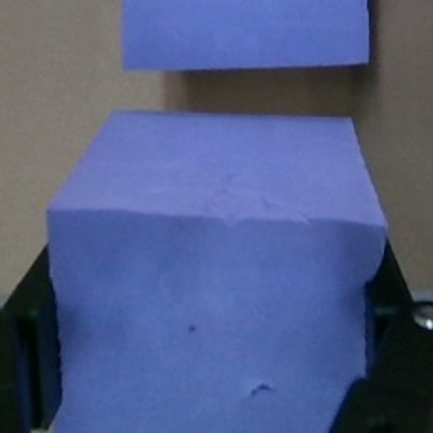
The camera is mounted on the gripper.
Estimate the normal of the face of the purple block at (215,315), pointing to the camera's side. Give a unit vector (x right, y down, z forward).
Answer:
x=-0.07, y=0.39, z=-0.92
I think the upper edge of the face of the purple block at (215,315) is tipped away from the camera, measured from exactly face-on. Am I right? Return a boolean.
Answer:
False
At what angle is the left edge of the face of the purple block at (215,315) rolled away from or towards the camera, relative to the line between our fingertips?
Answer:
1 deg away
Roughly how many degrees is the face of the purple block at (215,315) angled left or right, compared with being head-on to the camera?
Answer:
4 deg left
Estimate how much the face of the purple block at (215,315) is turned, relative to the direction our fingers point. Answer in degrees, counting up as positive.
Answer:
1
